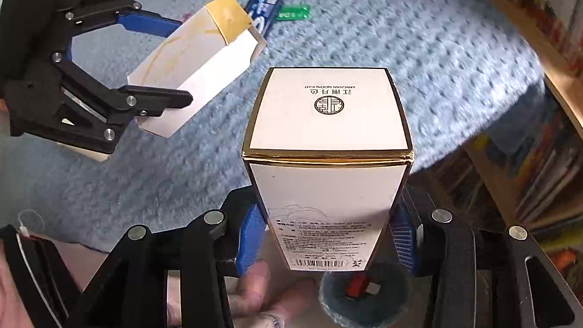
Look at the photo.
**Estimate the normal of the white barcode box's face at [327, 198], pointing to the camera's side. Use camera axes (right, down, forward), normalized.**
(-0.11, 0.76, -0.65)

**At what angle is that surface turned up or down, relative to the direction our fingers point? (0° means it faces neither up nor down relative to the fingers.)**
21° down.

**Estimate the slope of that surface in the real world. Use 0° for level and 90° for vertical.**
68°.

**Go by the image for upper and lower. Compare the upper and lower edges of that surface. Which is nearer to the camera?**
The upper edge.

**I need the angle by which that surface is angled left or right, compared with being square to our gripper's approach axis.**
1° left.

